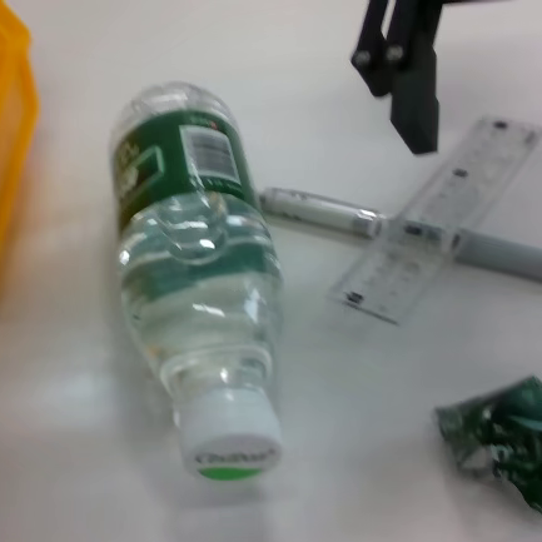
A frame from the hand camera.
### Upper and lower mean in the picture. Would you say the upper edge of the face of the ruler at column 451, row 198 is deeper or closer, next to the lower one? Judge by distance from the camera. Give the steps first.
Normal (right, down, forward): x=0.00, y=-0.69, z=-0.72
Result: Deeper

